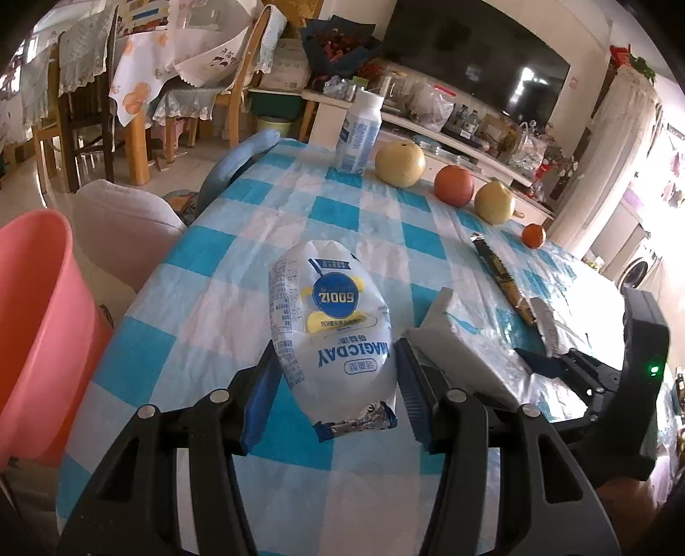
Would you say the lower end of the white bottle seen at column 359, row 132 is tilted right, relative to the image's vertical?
No.

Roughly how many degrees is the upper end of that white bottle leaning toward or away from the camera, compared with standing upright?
Away by 3°.

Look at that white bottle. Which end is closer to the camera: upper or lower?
Upper.

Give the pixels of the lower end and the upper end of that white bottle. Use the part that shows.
column 348, row 173 and column 370, row 91

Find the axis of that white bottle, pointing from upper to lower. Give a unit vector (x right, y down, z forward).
(-0.22, 0.72, 0.66)

